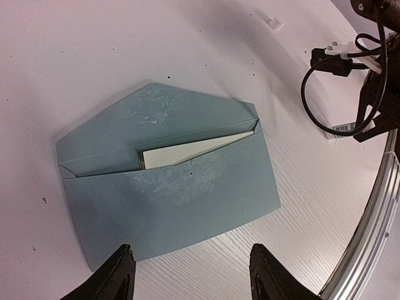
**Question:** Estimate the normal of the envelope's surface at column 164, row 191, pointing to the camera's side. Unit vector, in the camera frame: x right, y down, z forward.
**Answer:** x=0.29, y=-0.17, z=-0.94

